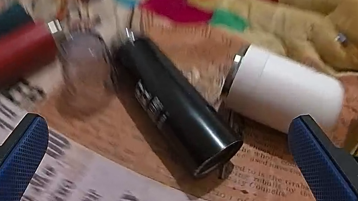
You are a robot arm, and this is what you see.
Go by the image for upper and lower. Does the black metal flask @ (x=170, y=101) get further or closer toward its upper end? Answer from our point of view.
Further.
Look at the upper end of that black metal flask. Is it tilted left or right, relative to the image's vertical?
Left.
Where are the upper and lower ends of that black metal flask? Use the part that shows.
(x=119, y=34) and (x=222, y=165)
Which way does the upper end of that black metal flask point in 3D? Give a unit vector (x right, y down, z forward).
(-0.56, -0.70, 0.44)
